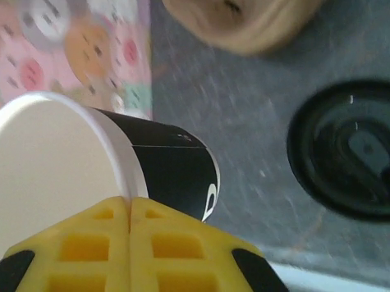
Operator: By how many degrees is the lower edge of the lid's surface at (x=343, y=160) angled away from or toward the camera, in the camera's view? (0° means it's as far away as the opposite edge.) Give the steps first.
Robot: Normal (right, down, forward): (-0.44, 0.06, -0.89)
Result: 6° away
